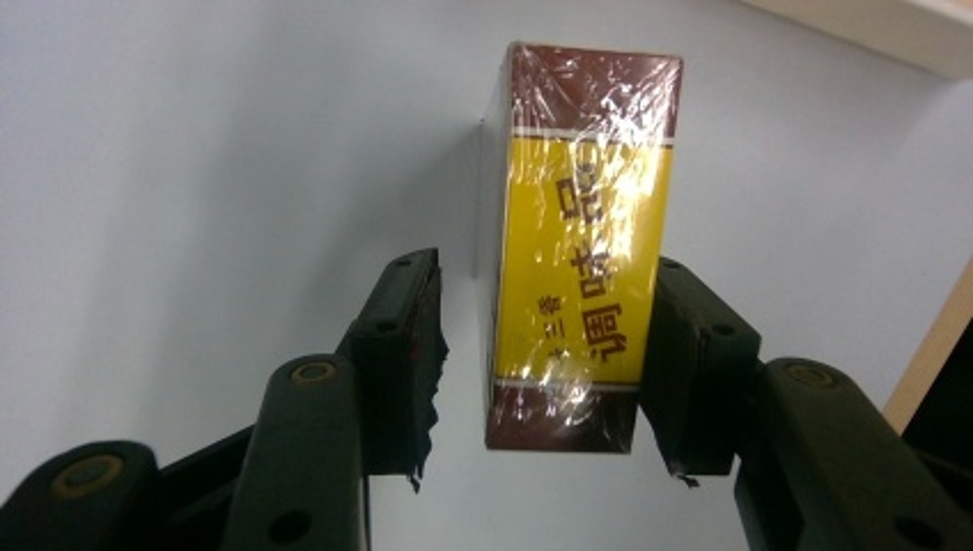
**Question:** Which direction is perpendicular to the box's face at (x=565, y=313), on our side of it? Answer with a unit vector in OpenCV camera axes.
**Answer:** [0.06, 0.14, -0.99]

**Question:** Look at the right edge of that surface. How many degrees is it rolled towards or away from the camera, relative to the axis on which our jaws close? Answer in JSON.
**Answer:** {"direction": "away", "degrees": 3}

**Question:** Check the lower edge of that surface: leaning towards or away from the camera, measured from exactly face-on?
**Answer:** away

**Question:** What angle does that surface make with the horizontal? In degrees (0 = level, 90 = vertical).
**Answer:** 5 degrees

